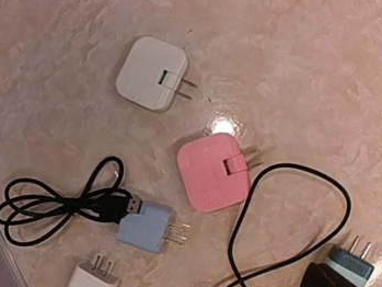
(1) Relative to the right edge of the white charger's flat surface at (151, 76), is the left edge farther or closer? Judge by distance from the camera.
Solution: farther
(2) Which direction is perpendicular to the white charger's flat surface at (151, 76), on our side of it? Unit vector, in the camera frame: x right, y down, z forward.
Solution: (-0.14, -0.06, -0.99)
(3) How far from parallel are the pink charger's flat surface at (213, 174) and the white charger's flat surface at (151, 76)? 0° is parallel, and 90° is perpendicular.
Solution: 2 degrees
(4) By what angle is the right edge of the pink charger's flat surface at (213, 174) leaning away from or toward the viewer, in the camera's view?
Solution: 6 degrees toward the viewer
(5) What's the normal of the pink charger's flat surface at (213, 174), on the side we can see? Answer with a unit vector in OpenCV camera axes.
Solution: (-0.16, -0.09, -0.98)
